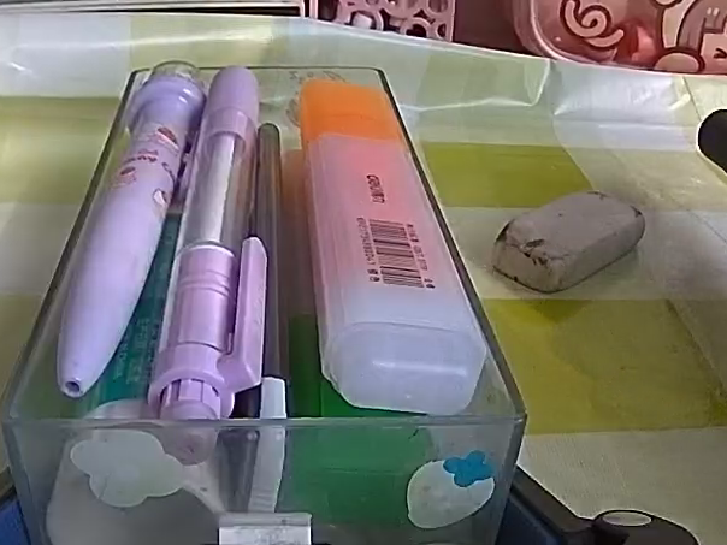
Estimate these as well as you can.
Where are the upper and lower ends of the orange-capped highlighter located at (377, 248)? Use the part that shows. (336, 73) and (415, 424)
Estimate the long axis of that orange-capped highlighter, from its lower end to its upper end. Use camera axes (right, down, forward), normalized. (-0.09, -0.51, 0.85)
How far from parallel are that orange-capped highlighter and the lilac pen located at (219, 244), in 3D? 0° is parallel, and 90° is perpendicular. 1°
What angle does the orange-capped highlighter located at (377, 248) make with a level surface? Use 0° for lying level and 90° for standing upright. 1°
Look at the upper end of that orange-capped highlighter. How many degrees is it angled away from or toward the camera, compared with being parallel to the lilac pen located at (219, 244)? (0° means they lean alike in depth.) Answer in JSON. {"direction": "none", "degrees": 0}
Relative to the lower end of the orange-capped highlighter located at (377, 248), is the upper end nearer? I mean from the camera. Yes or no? No
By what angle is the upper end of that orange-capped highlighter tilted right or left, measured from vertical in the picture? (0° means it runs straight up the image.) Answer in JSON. {"direction": "left", "degrees": 13}
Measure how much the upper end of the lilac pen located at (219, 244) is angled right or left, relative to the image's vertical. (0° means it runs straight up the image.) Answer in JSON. {"direction": "right", "degrees": 3}
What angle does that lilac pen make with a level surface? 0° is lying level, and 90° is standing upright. 1°
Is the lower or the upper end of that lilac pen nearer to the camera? Lower
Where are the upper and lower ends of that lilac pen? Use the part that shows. (227, 66) and (211, 422)
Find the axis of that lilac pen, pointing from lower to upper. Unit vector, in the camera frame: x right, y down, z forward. (-0.12, -0.51, 0.85)
